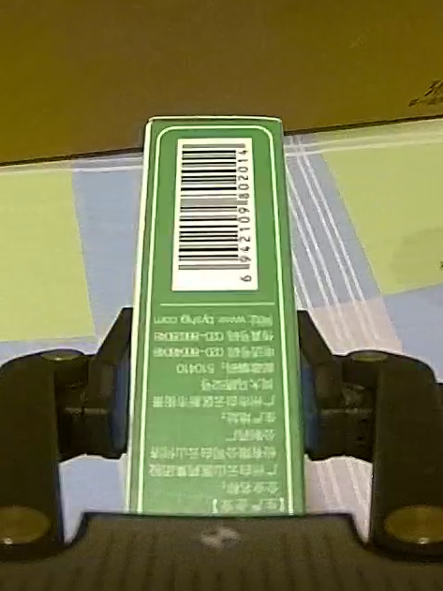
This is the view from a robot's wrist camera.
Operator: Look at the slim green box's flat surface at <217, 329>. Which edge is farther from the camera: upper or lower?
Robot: The upper edge
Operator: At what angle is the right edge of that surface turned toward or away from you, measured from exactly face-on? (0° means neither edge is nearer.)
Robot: Toward me by 2 deg
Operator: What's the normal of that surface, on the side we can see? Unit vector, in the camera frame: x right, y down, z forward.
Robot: x=-0.02, y=-0.48, z=-0.88
